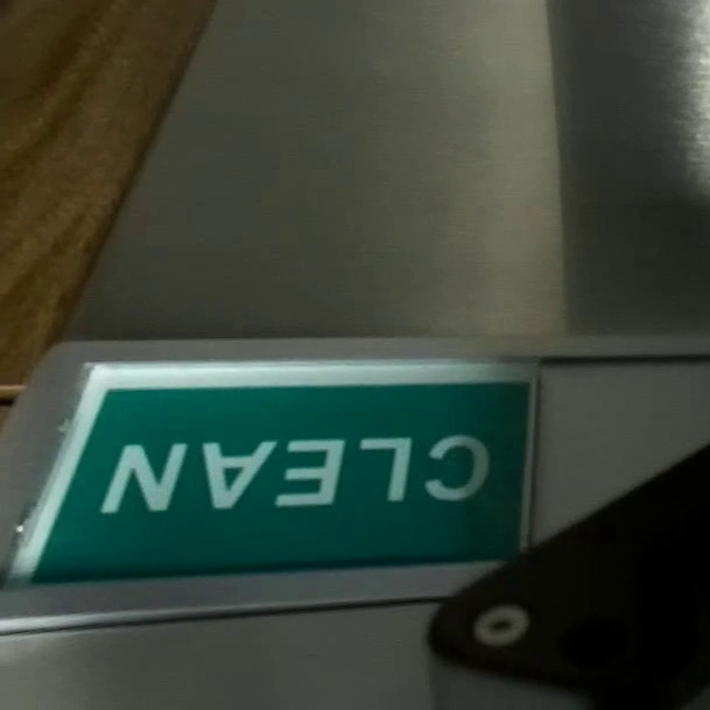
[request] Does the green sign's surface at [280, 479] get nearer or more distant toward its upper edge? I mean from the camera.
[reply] more distant
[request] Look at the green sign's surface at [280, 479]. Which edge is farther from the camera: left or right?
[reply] left
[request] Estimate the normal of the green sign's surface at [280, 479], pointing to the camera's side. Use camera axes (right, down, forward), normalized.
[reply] (-0.22, -0.57, -0.80)
